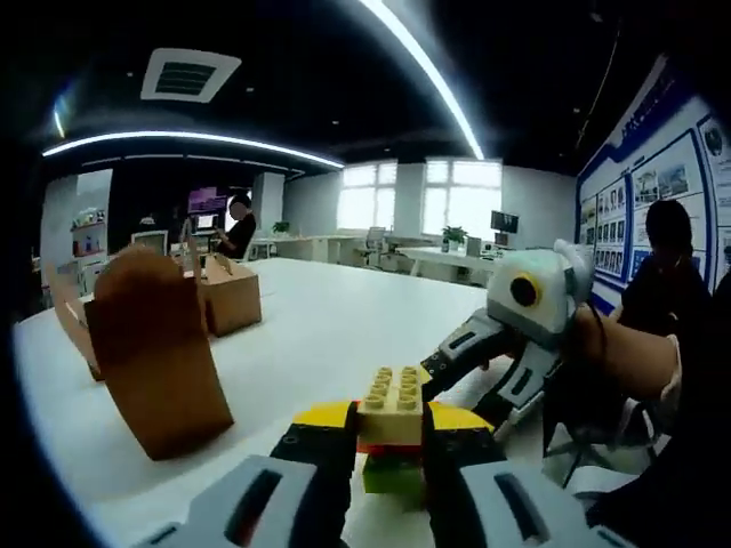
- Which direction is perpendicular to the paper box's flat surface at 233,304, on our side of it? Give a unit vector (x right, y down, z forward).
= x=0.86, y=0.14, z=-0.49
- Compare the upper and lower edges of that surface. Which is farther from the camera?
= The lower edge.
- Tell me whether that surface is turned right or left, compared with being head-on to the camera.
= Right.
